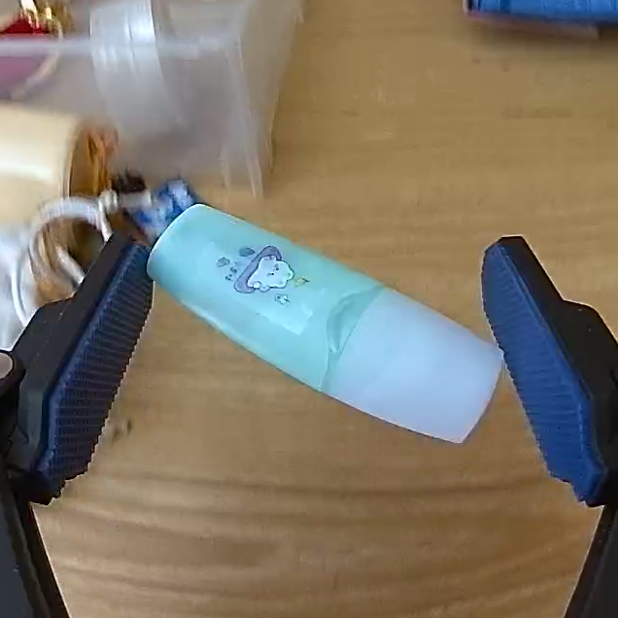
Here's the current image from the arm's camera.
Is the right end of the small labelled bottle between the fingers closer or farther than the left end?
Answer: closer
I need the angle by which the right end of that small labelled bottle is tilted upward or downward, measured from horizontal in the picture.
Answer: 29 degrees down
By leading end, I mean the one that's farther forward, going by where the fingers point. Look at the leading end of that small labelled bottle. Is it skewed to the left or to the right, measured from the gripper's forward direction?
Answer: left
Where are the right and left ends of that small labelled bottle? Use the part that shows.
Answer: x=485, y=408 and x=162, y=232
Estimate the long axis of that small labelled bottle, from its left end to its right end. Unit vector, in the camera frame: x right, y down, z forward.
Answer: x=0.85, y=0.48, z=-0.20
